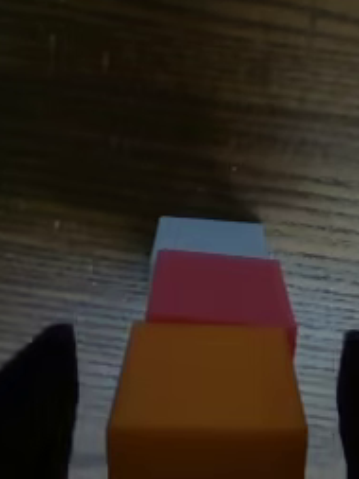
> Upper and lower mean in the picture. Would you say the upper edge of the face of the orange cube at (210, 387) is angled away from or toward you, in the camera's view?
away
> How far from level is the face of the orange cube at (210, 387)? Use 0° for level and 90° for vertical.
84 deg
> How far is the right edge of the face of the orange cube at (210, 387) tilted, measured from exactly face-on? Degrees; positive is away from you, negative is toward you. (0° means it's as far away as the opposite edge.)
5
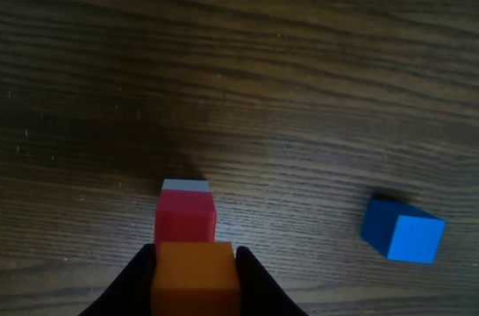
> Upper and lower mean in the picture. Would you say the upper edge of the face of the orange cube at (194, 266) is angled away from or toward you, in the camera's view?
away
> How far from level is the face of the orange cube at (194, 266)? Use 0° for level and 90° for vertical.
75 deg
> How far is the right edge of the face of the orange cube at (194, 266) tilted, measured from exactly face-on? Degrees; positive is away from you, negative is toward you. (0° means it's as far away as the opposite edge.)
2
